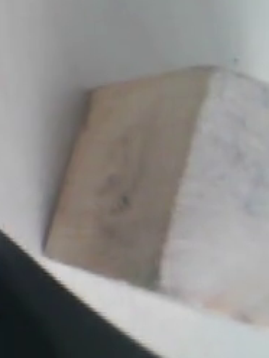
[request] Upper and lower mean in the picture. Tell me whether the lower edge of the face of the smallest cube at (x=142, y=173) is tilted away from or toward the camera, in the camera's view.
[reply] toward the camera
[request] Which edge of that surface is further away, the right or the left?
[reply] the left edge
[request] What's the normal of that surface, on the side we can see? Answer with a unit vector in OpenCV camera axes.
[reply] (-0.82, -0.29, -0.50)
